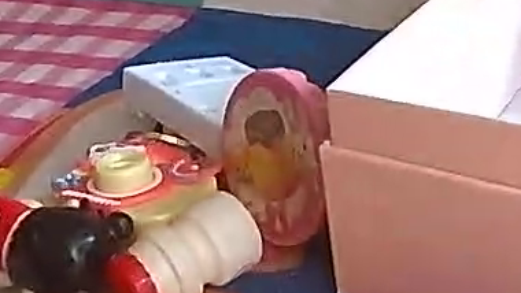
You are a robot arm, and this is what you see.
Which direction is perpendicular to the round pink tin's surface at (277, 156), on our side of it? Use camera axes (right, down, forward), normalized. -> (-0.80, 0.11, -0.59)
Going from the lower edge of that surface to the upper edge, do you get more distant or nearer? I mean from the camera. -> Nearer
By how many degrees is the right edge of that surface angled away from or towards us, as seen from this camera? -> Towards by 53 degrees
